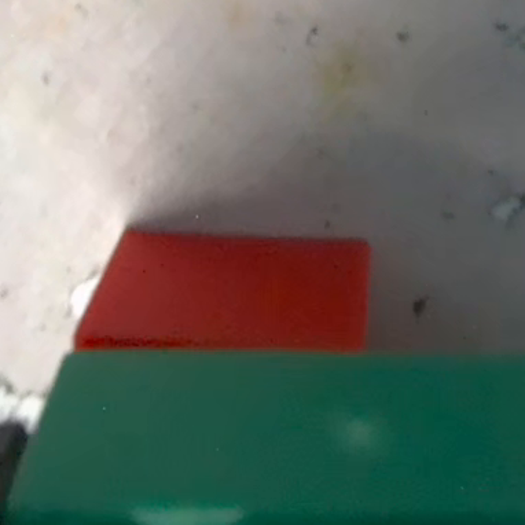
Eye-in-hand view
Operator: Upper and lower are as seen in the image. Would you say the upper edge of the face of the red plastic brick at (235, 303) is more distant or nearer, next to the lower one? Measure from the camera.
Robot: more distant
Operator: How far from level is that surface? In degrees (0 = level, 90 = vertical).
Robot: 88°
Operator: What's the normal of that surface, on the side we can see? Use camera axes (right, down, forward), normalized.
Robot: (0.08, -0.83, -0.55)
